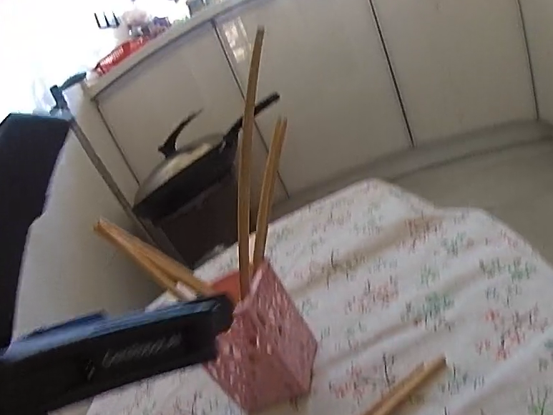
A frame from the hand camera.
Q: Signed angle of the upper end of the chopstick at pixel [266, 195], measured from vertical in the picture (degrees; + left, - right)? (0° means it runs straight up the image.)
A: -9
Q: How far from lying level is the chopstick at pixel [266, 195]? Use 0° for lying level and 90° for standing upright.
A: 51 degrees
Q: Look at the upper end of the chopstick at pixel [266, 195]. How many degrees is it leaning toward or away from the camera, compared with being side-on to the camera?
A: Away from the camera by 5 degrees
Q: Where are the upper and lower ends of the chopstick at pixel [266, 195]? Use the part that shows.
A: [282, 117] and [256, 274]
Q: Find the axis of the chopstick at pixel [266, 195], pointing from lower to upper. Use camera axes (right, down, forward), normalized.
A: (0.10, -0.99, 0.05)
